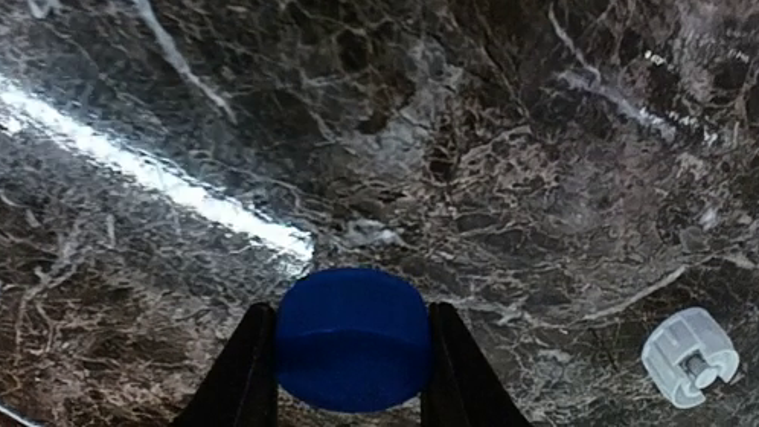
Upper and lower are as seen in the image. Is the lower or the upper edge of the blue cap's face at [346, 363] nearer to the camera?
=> the upper edge
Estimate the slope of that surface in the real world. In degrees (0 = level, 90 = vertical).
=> 6 degrees
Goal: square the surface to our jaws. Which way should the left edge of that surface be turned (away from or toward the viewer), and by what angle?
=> turn it 3 degrees toward the viewer
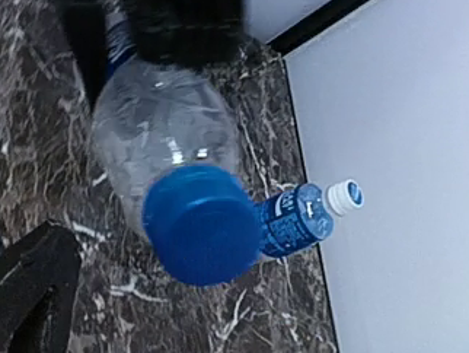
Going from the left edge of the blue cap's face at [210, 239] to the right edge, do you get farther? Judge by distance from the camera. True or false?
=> true
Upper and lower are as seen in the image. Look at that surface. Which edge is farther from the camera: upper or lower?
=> the lower edge
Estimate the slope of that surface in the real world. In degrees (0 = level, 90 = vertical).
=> 54 degrees
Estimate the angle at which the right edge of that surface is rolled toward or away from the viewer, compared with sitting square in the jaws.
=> 28 degrees away from the viewer
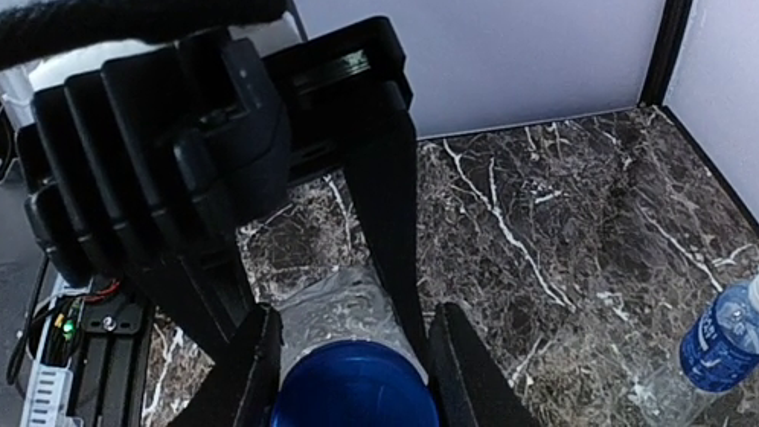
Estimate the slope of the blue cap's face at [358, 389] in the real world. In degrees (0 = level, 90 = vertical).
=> 21 degrees
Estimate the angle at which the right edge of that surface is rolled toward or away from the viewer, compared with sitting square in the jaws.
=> 0 degrees
